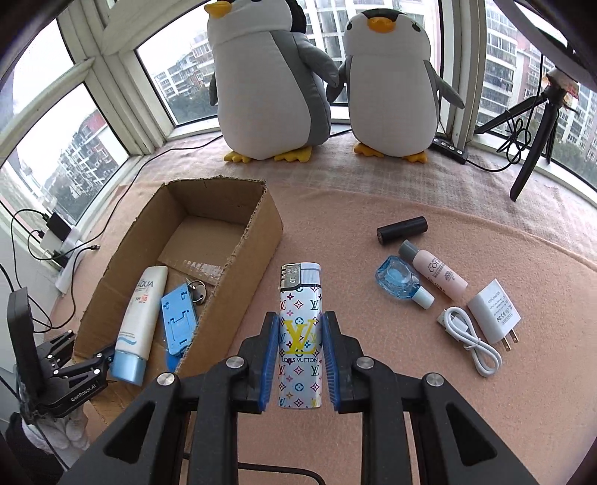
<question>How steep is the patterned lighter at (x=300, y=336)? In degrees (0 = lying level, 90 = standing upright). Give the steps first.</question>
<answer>Ends: lower (x=297, y=409); upper (x=303, y=262)
Axis, upper to lower (right, down, forward): (-0.04, 0.91, -0.42)
Up: (-0.20, -0.56, -0.80)
Result: 10°.</answer>
